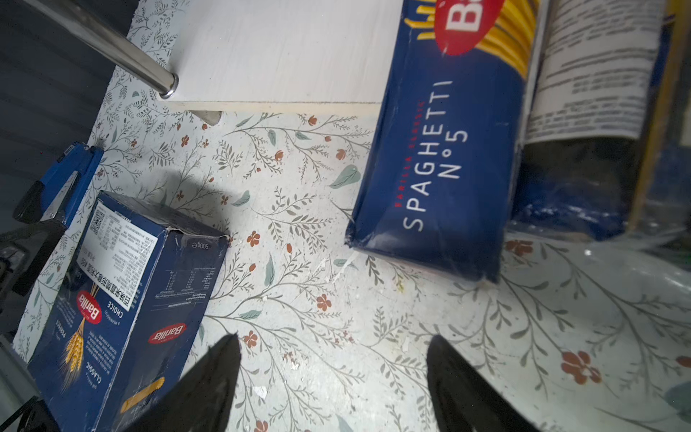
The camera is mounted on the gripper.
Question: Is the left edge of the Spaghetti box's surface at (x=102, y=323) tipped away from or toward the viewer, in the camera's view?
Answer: away

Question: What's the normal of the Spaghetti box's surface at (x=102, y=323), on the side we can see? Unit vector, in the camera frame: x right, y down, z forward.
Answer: (-0.33, -0.15, -0.93)

